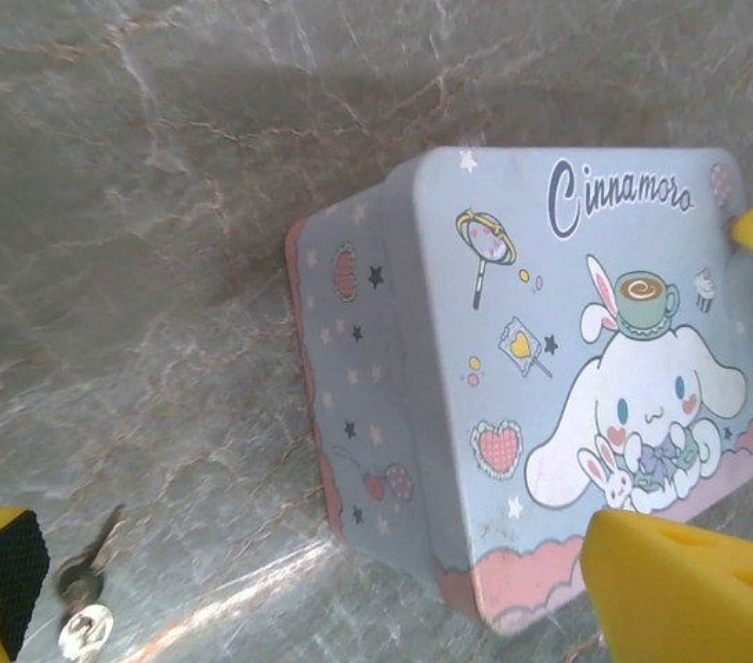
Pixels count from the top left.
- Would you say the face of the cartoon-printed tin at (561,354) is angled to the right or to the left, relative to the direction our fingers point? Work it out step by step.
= Normal (right, down, forward): (0.59, -0.04, -0.81)
Fingers: (-0.10, -0.43, 0.90)
Result: To the right
